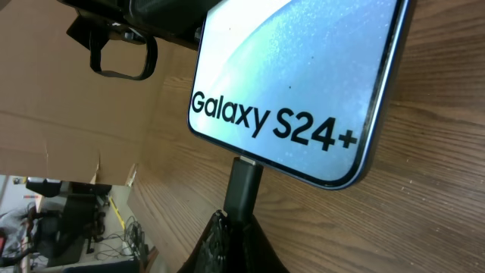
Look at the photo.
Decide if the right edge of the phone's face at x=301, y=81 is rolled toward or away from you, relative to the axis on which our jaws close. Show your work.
Normal (right, down, forward): (-0.66, -0.03, -0.75)
Line between the fingertips: (1.00, 0.01, 0.00)
Result: Toward

